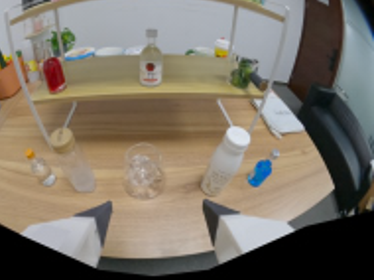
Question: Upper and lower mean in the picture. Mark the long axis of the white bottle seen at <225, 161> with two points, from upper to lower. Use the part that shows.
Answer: <242, 128> and <206, 193>

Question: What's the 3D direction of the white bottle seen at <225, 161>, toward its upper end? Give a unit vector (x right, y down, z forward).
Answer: [0.23, -0.74, -0.63]

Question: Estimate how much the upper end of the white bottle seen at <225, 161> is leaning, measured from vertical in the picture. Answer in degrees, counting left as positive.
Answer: -29

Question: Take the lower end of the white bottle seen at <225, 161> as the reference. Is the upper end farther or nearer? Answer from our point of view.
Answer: Nearer.

